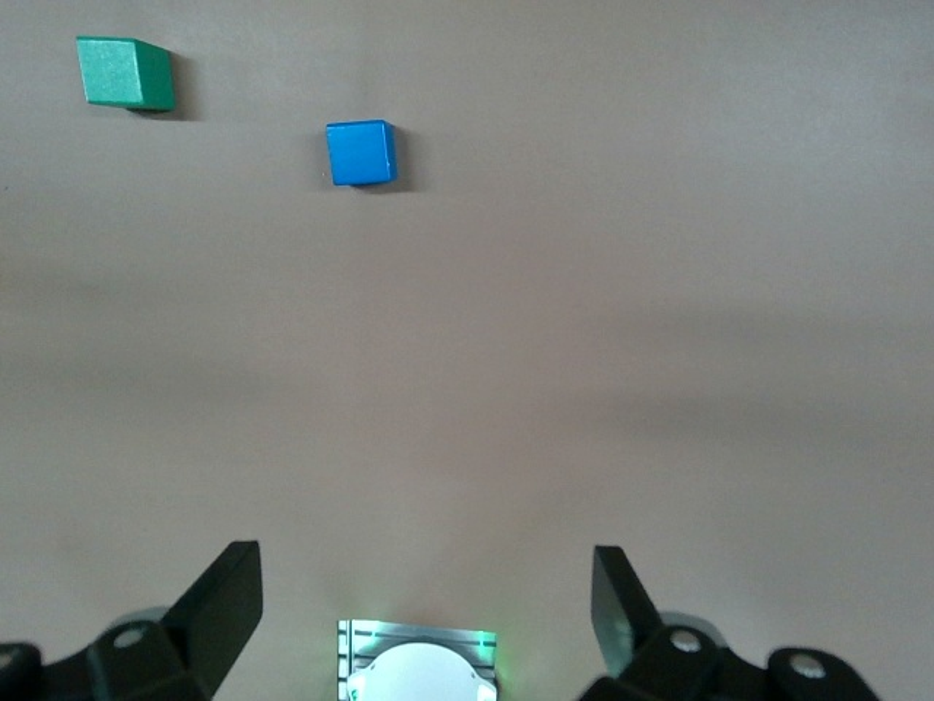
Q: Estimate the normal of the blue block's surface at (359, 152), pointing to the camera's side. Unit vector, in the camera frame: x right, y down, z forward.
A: (0.00, 0.36, -0.93)
